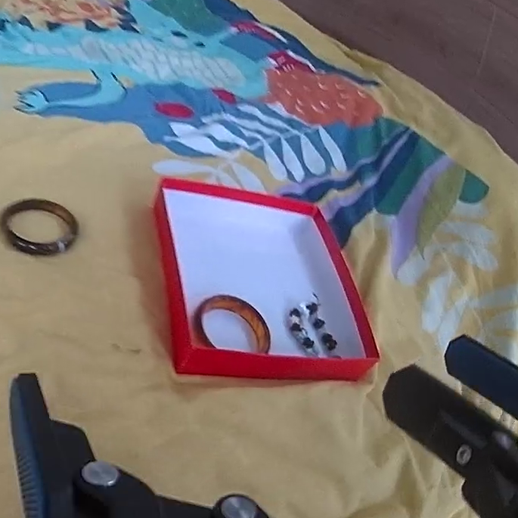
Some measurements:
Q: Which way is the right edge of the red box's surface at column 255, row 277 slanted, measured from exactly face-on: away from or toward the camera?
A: Away from the camera.
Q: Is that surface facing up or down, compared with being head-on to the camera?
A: Up.
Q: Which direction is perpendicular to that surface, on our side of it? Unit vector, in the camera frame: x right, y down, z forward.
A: x=0.40, y=-0.69, z=-0.60
